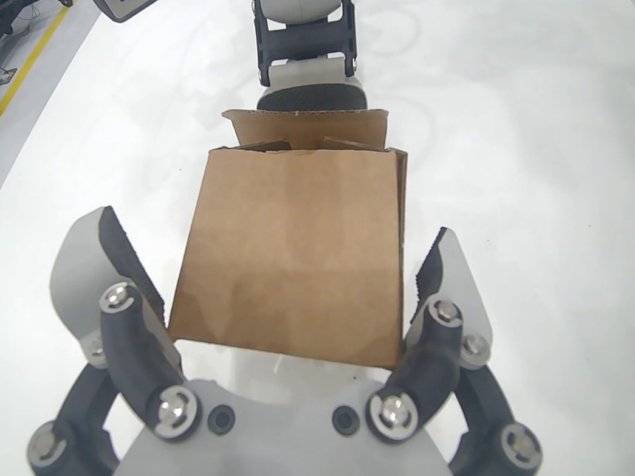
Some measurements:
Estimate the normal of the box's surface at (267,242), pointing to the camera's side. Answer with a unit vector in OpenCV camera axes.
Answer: x=-0.03, y=-0.34, z=-0.94
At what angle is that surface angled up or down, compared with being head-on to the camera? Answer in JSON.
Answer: {"direction": "up", "degrees": 19}
